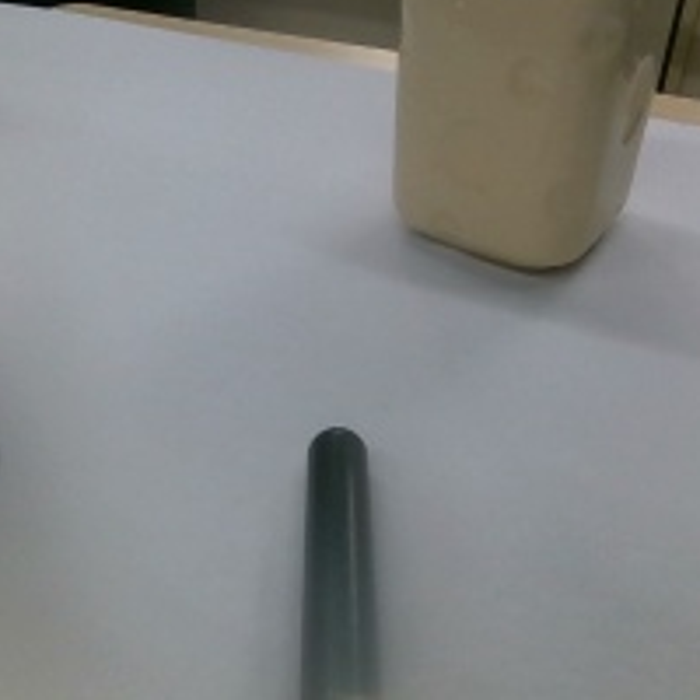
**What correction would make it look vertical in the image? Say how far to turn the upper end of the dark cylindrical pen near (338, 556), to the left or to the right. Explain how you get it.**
Ends: upper (338, 428); lower (338, 699)
Result: 0°

